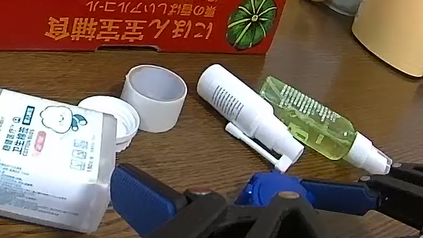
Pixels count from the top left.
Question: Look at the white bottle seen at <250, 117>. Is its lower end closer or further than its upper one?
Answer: closer

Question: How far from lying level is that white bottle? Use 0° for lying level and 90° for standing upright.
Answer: 9 degrees

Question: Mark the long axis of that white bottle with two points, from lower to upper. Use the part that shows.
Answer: <293, 164> and <205, 70>

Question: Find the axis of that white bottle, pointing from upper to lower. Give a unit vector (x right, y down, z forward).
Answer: (0.67, 0.69, -0.28)

